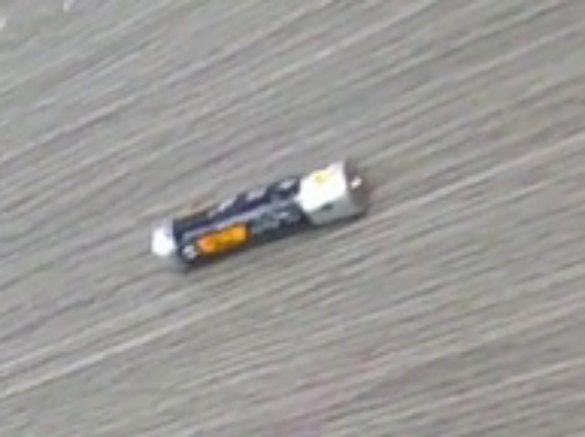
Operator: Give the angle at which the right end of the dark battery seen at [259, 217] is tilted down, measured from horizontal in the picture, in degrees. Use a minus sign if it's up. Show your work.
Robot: Ends: right [366, 183]; left [153, 251]
Result: -18
